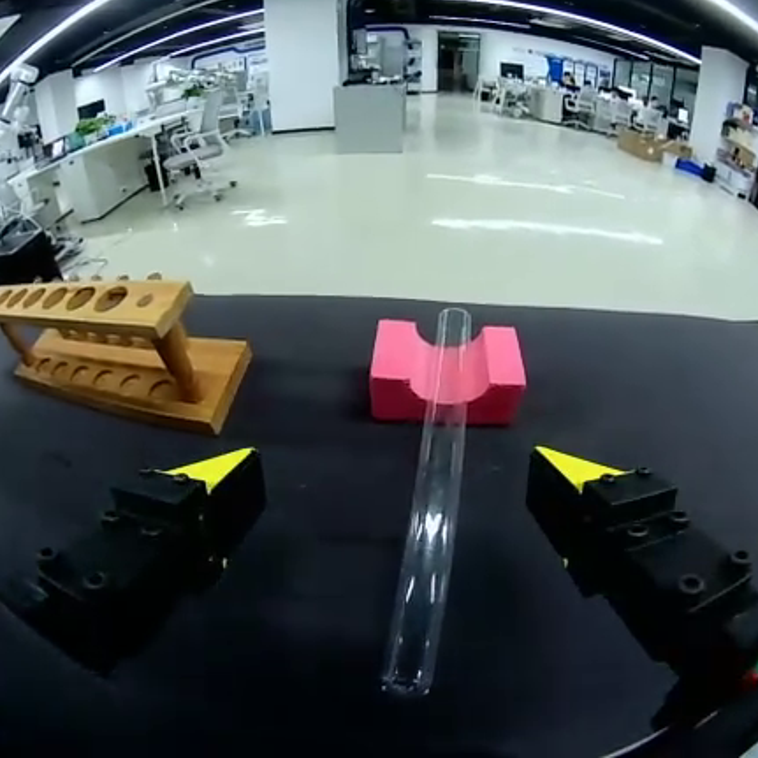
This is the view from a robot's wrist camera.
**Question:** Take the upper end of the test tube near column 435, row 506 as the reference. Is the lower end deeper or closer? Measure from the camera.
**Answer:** Closer

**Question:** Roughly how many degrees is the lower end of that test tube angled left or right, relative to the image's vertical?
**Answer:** 7 degrees left

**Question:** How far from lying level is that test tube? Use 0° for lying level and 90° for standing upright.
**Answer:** 10 degrees

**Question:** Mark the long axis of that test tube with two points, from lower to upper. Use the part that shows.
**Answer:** column 405, row 696 and column 454, row 308

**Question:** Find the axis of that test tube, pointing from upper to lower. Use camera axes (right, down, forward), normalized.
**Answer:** [-0.18, 0.84, -0.52]

